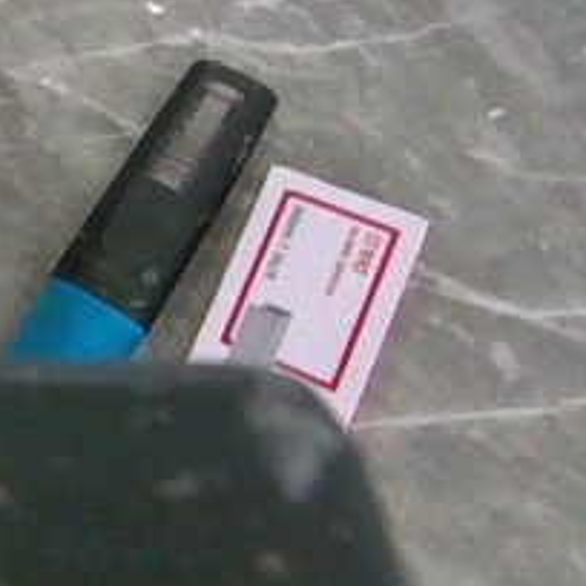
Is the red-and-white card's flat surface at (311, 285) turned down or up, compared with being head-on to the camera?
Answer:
up
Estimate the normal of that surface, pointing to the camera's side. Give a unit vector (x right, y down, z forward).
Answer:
x=0.05, y=-0.24, z=-0.97
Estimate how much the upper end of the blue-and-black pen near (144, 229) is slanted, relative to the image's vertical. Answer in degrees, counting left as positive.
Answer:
-32
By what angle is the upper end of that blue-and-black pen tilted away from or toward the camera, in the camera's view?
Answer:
away by 17°
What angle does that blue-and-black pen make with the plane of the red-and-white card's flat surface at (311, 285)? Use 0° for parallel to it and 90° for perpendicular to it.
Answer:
3°
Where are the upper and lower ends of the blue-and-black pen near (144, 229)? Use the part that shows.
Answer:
(242, 74) and (48, 381)
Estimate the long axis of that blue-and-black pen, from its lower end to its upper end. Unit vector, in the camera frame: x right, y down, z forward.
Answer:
x=0.47, y=-0.83, z=0.30
